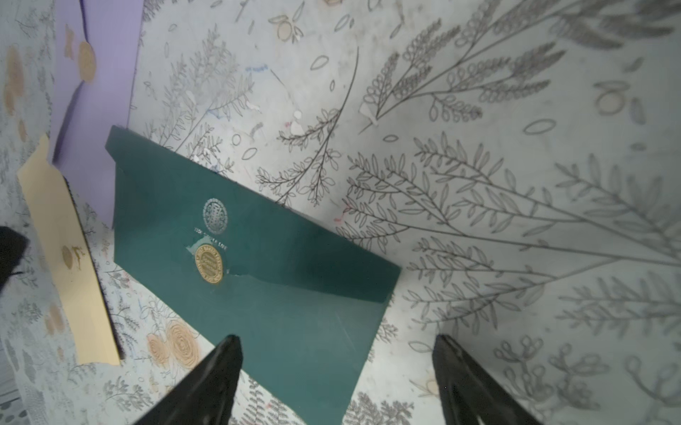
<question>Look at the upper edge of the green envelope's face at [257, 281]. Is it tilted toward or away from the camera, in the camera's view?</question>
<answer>Toward the camera.</answer>
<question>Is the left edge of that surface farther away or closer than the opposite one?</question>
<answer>Farther away.</answer>
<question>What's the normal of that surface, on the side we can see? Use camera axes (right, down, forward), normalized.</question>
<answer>(-0.41, 0.17, -0.90)</answer>
